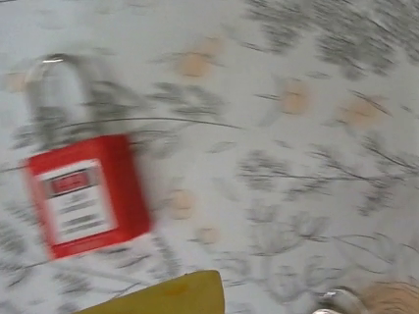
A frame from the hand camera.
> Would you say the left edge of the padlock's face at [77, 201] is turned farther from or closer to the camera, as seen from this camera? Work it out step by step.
Normal (right, down, forward): [-0.38, 0.08, -0.92]
Result: Farther.
